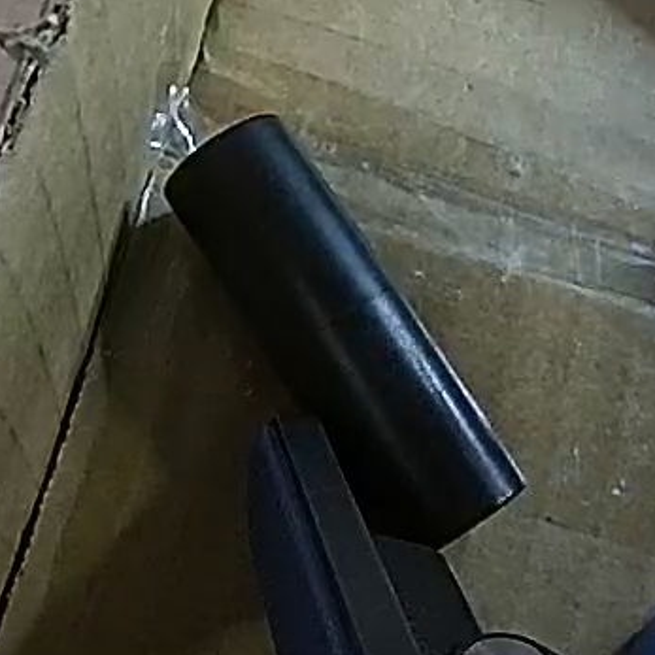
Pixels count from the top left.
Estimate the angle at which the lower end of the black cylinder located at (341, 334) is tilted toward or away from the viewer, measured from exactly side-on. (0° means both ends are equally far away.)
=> toward by 5 degrees
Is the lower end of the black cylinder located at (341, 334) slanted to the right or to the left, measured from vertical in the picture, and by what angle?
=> right by 32 degrees
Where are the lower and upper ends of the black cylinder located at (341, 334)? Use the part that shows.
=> (466, 535) and (213, 133)
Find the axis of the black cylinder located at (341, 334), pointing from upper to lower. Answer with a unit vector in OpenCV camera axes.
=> x=0.53, y=0.84, z=-0.10
